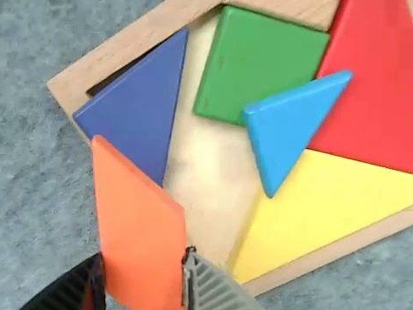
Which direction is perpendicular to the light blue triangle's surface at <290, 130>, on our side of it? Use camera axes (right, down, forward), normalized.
(0.16, 0.33, -0.93)

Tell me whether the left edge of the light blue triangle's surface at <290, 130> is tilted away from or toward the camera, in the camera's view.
toward the camera

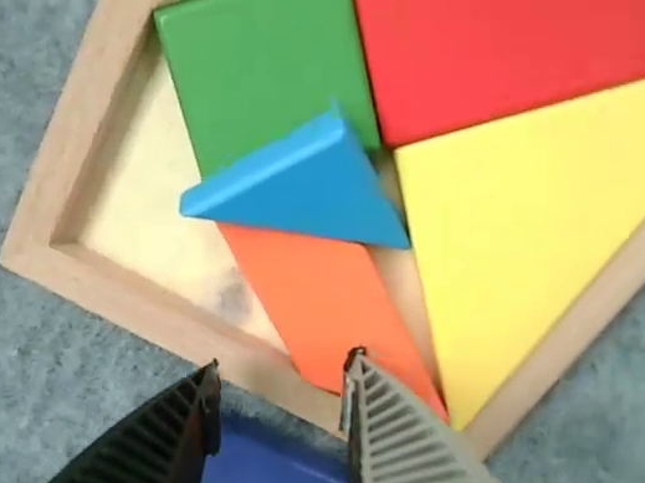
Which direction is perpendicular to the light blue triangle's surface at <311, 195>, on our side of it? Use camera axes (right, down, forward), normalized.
(0.13, 0.68, -0.72)

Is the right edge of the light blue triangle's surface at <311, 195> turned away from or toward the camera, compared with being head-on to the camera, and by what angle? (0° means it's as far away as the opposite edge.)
away from the camera by 9°

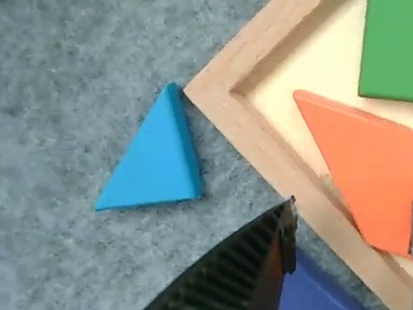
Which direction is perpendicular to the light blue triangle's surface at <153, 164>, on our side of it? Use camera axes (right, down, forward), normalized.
(-0.36, 0.24, -0.90)

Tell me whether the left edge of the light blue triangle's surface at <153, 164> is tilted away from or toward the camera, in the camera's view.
away from the camera

